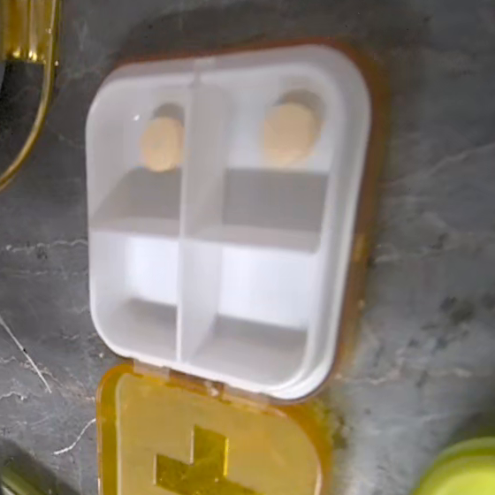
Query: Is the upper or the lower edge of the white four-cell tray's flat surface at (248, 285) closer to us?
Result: Upper.
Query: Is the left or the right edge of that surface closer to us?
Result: Right.
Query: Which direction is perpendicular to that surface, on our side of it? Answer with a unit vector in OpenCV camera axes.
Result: x=-0.41, y=0.13, z=-0.90
